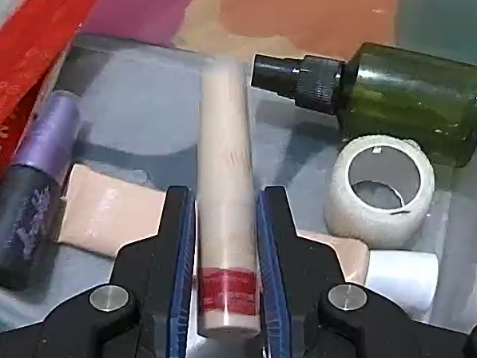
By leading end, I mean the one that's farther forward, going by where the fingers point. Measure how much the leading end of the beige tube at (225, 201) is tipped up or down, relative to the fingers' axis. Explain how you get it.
Ends: upper (219, 59); lower (231, 340)
Axis, lower to upper (right, down, forward): x=-0.05, y=-0.82, z=0.56
Fingers: x=-0.04, y=-0.44, z=0.90
Result: 29° up

